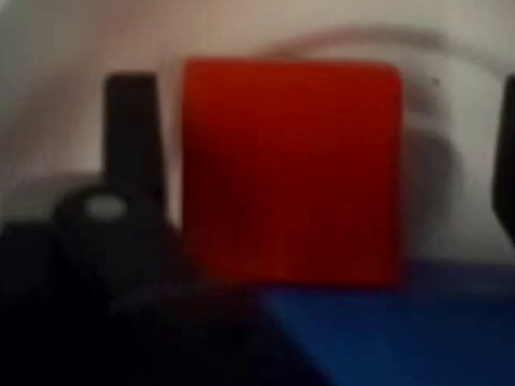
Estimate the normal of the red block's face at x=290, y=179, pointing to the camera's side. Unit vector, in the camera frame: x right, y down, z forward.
(0.06, 0.00, -1.00)
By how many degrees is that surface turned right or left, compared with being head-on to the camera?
5 deg right
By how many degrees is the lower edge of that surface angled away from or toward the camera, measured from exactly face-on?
1 deg toward the camera
